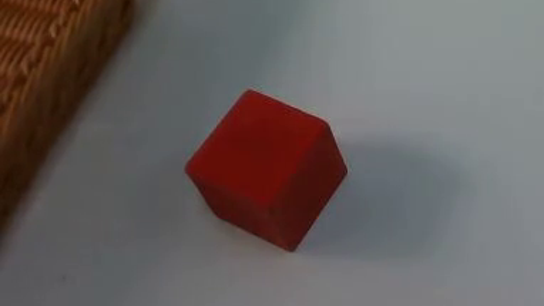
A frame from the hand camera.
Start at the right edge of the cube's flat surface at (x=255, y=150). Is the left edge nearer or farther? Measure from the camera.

farther

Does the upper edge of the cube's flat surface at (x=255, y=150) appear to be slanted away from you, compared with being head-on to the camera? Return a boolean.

true

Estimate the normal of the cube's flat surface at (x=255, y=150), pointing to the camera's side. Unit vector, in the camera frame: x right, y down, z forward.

[-0.31, -0.48, -0.82]

